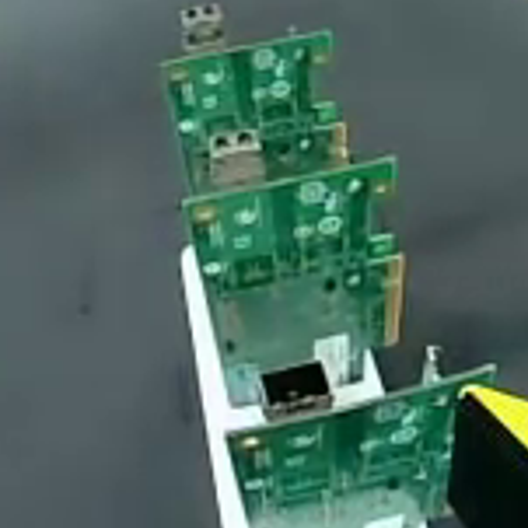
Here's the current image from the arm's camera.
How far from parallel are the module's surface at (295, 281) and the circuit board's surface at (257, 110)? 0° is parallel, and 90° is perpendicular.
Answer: 1°
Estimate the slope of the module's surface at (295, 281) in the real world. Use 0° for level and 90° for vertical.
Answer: 90°
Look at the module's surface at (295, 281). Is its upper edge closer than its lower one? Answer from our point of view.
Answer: yes
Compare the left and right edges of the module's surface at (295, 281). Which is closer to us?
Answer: the left edge
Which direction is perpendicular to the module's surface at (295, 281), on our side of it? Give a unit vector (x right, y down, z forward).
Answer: [0.18, 0.73, -0.65]
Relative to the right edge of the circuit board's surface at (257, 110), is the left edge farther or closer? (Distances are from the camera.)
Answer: closer
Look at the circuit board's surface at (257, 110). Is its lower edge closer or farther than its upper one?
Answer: farther
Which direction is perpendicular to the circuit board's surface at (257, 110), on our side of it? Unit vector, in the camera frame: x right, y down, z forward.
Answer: [0.21, 0.74, -0.64]
